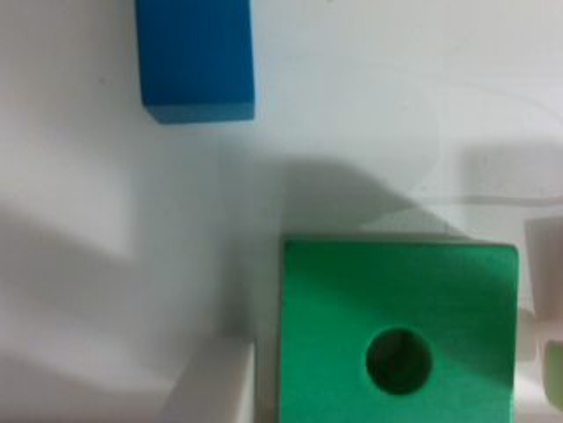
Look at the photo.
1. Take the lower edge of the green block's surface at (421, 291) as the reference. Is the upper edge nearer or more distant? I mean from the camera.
Nearer.
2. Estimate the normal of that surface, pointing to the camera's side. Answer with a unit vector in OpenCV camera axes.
x=0.00, y=0.08, z=-1.00
